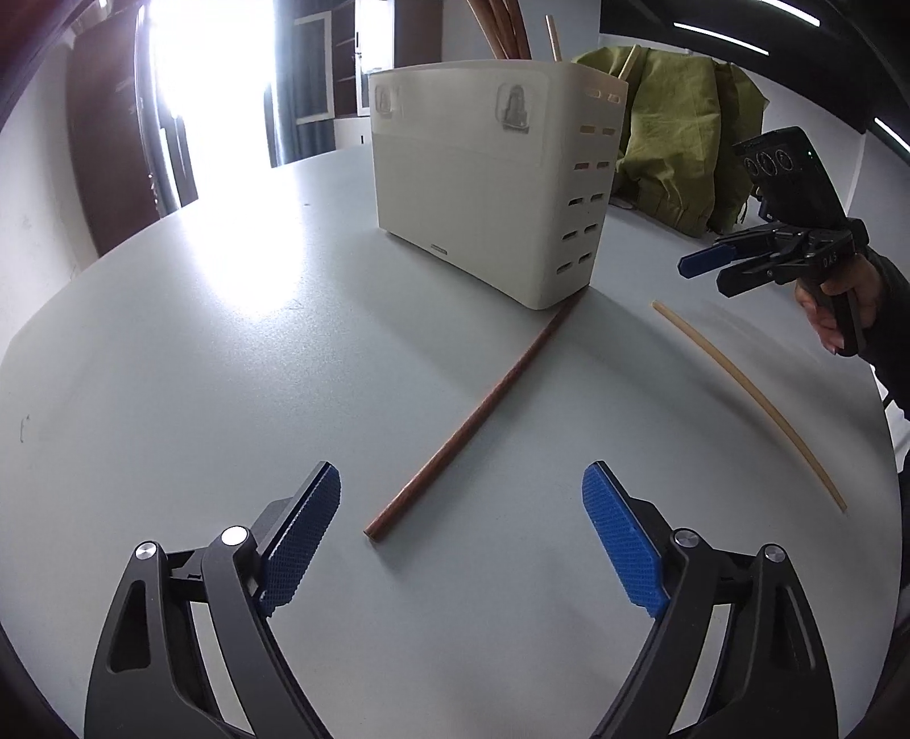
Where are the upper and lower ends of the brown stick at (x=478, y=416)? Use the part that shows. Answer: (x=581, y=290) and (x=370, y=539)
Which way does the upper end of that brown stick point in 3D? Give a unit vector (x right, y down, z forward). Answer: x=0.58, y=-0.57, z=0.58
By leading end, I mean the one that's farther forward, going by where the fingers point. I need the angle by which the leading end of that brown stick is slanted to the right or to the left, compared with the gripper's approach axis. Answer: right by 39 degrees
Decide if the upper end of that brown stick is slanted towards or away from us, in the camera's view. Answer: away
